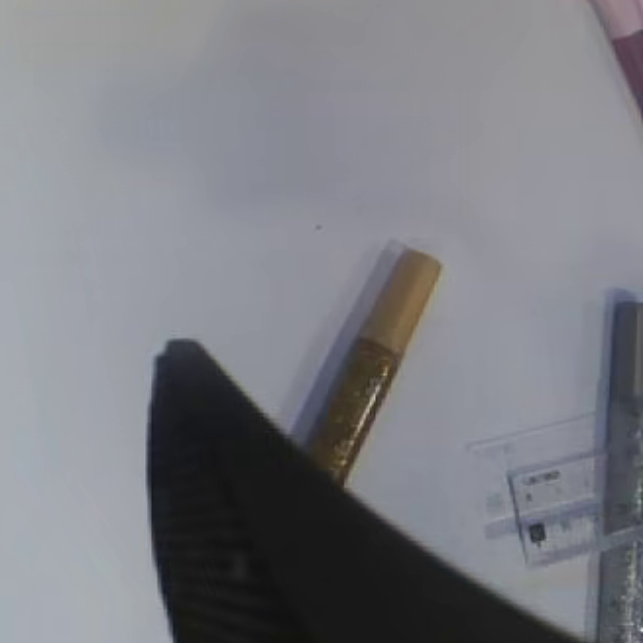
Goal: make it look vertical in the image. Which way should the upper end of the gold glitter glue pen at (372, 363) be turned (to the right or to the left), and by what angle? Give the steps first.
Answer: Ends: upper (423, 254); lower (322, 473)
Result: turn it 25° left
